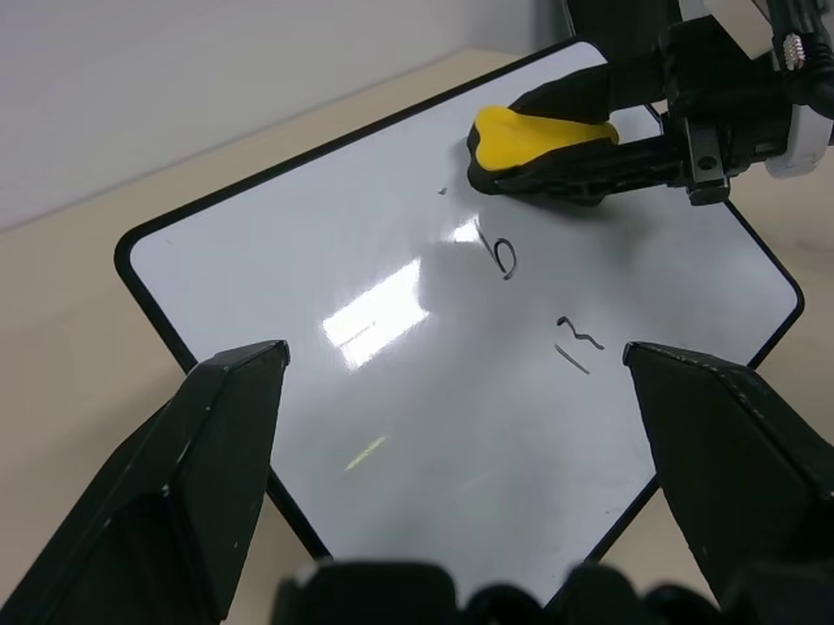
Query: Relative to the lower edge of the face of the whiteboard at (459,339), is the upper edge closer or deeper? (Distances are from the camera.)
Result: deeper
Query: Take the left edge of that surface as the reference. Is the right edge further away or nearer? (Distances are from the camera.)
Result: further away
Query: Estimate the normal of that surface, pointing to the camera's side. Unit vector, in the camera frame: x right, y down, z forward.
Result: (0.33, -0.32, -0.89)
